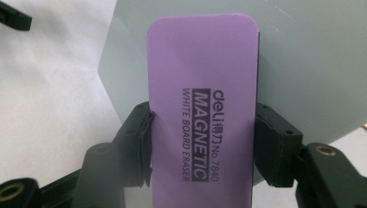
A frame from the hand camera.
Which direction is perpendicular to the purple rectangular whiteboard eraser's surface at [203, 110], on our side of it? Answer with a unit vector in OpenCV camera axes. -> x=-0.15, y=0.11, z=-0.98
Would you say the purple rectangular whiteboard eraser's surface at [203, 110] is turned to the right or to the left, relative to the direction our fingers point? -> to the left
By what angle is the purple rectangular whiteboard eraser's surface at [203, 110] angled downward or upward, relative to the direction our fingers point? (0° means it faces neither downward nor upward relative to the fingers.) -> upward by 12 degrees
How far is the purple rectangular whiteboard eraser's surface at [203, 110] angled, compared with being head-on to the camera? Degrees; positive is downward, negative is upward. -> 8
